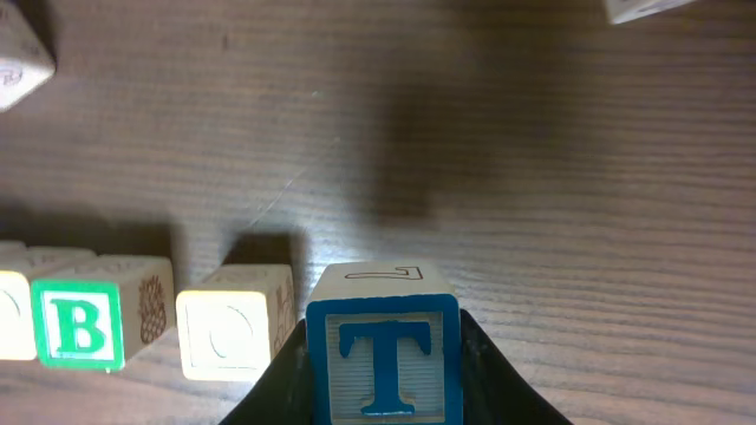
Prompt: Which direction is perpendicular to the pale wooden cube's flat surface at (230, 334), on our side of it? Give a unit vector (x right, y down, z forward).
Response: [-0.03, 0.14, -0.99]

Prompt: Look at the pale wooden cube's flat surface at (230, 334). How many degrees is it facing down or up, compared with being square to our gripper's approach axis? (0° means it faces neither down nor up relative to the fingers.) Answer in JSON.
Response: {"direction": "up", "degrees": 17}

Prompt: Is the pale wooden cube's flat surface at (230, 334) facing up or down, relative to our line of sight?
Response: Down

